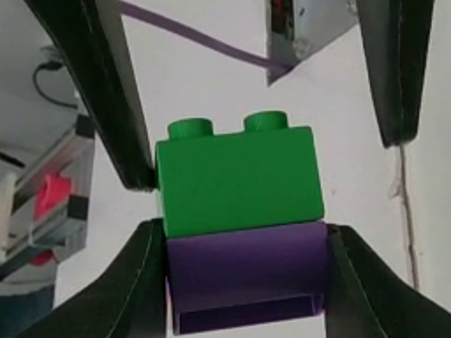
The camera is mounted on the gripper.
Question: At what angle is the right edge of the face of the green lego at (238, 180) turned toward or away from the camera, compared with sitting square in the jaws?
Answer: 6° away

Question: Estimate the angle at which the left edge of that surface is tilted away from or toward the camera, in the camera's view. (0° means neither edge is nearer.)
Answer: 4° toward

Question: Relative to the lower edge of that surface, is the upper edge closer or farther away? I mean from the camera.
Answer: farther away

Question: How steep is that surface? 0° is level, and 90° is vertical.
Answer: 61°

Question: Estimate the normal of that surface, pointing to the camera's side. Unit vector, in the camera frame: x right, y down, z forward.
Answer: (0.05, -0.18, -0.98)

